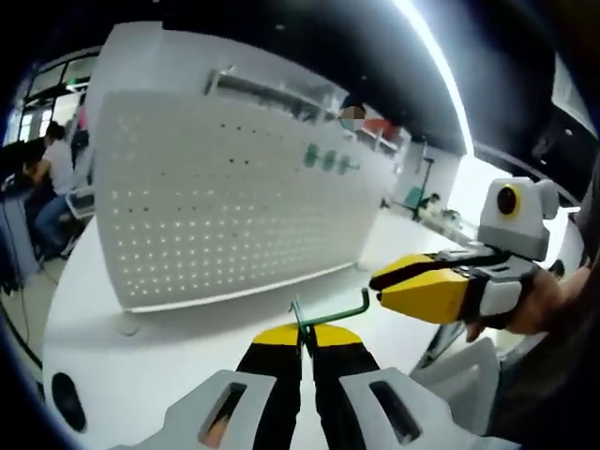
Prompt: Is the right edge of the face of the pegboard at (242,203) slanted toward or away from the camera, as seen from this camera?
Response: Away.

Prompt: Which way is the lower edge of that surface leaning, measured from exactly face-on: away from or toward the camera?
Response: Away.

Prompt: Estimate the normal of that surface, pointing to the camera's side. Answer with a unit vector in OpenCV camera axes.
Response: [0.59, 0.42, -0.69]

